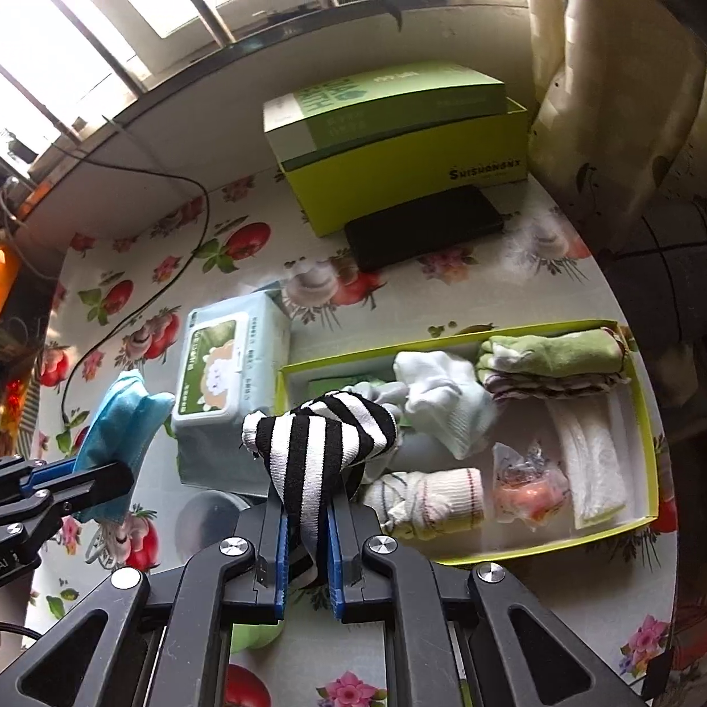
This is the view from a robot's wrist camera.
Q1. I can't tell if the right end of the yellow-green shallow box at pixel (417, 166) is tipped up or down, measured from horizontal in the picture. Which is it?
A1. Up

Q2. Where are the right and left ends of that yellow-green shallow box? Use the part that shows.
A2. (538, 142) and (299, 206)

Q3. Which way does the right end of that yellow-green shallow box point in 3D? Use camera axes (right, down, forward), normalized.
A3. [0.95, -0.30, -0.12]

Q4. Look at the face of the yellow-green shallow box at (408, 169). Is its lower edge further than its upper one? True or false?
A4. True

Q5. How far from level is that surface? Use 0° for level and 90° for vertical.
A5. 90 degrees

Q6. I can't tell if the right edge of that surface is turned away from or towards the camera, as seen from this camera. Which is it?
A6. Away

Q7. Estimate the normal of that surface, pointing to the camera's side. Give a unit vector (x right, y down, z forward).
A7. [0.20, 0.85, -0.49]

